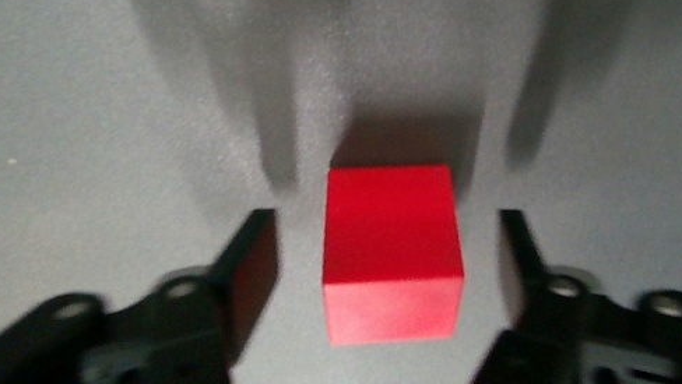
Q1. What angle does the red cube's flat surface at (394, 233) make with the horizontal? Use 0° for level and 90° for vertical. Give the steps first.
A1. Normal (right, down, forward): [-0.06, -0.62, -0.78]
Up: [-0.03, 0.74, -0.67]
Result: 86 deg.

